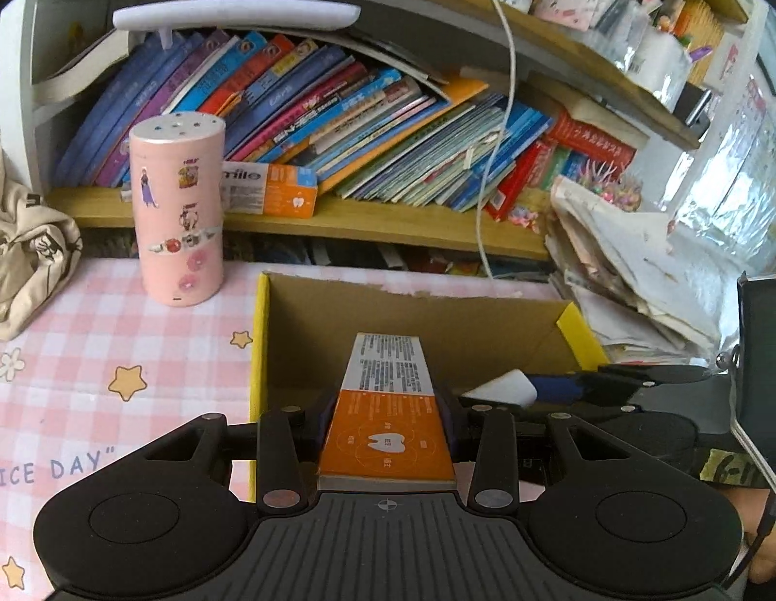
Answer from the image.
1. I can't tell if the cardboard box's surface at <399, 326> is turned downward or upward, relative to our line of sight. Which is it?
Down
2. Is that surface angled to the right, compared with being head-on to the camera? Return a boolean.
True
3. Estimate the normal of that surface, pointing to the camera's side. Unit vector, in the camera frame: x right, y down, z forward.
[0.19, 0.67, -0.72]
